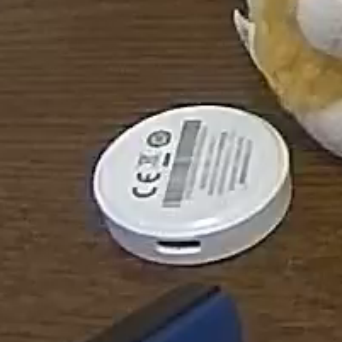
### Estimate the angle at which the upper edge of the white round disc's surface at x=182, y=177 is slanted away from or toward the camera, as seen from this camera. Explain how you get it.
Normal (right, down, forward): x=-0.19, y=-0.75, z=-0.64
Result: Away by 49°.

